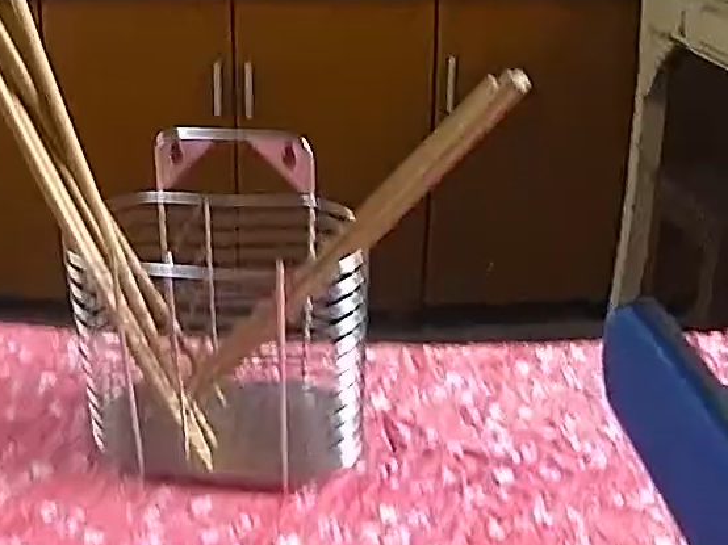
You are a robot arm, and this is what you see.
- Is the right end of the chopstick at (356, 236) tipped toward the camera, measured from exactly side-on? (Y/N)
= Y
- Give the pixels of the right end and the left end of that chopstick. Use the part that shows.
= (522, 71) and (185, 393)
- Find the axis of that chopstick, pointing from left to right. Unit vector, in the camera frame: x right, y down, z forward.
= (0.68, -0.63, -0.38)
